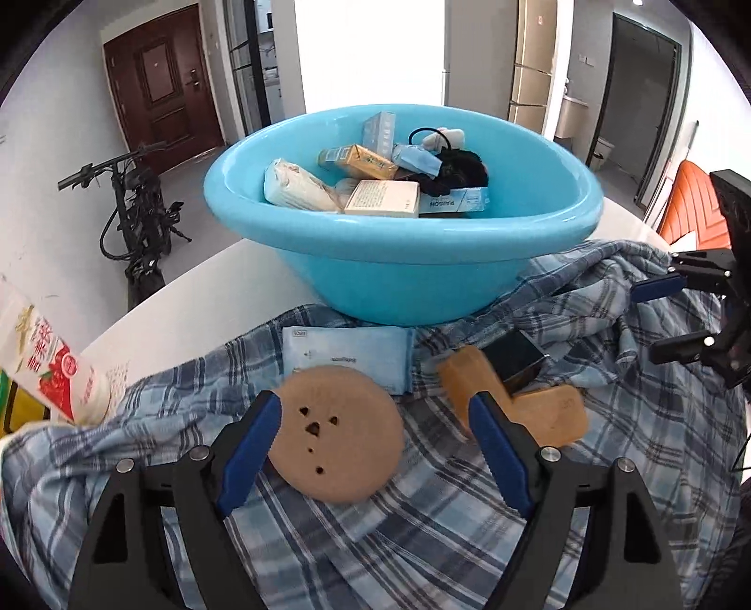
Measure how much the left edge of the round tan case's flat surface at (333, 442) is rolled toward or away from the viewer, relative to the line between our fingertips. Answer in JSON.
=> {"direction": "none", "degrees": 0}
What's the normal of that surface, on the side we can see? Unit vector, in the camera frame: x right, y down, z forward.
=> (0.02, -0.29, -0.96)
